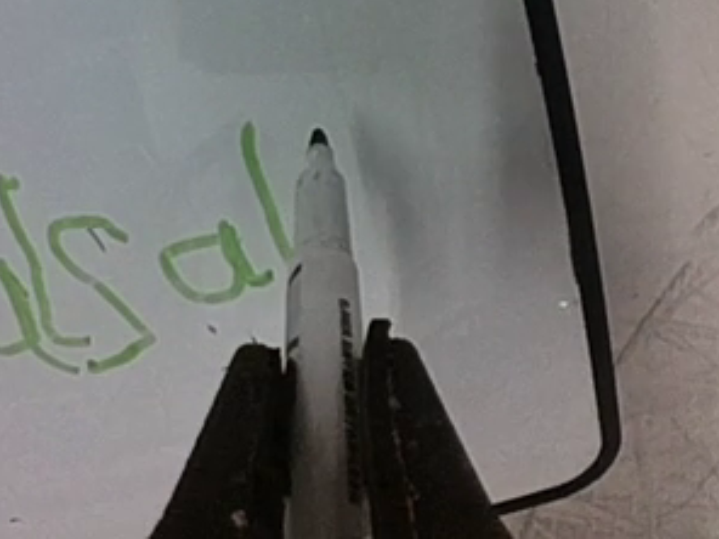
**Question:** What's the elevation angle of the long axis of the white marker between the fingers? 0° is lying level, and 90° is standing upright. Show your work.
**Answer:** Ends: upper column 323, row 129; lower column 325, row 538
Axis, lower to upper (right, down, forward): (-0.04, -0.50, 0.87)
Up: (-0.20, -0.34, -0.92)
Result: 39 deg.

